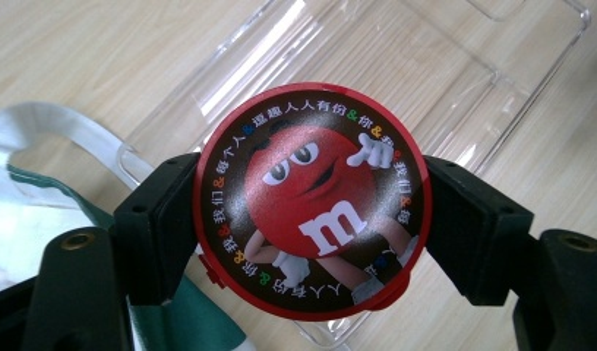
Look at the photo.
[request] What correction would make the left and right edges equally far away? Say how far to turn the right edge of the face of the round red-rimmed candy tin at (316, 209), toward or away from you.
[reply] Turn it 5 degrees toward me
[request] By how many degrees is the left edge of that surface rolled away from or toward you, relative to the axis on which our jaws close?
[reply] 1 degree away from me
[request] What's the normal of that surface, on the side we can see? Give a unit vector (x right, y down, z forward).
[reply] (0.03, -0.10, -0.99)
